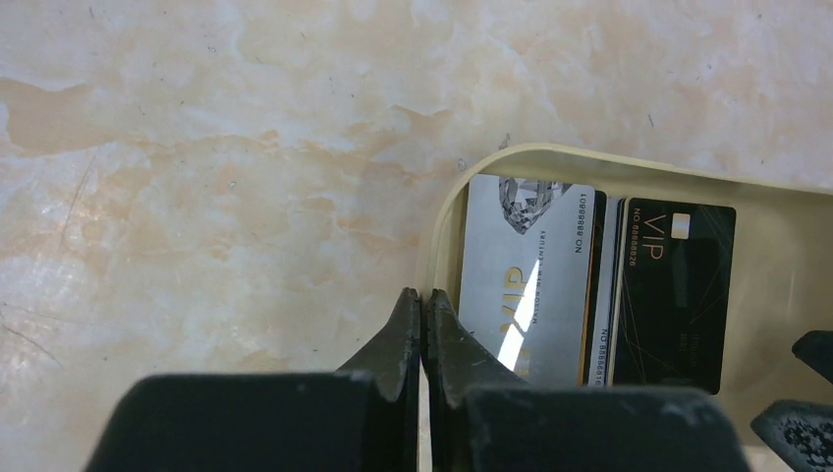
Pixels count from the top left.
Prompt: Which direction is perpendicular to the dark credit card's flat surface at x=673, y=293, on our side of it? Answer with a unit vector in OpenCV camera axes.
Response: (0.14, 0.03, -0.99)

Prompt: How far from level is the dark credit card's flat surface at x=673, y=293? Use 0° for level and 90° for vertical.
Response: 8 deg

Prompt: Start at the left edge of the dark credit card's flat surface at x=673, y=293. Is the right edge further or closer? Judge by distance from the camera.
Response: Further

